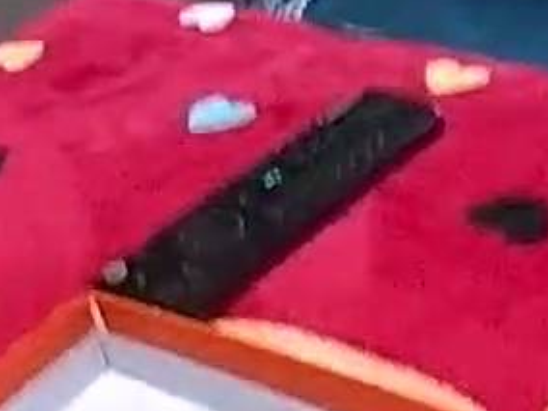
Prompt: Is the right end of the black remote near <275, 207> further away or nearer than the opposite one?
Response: Further away.

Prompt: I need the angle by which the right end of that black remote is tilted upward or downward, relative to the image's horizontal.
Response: Up by 36°.

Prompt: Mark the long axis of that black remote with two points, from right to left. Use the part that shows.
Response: <429, 100> and <124, 318>

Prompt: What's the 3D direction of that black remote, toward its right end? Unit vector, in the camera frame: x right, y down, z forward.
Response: x=0.63, y=-0.45, z=0.64

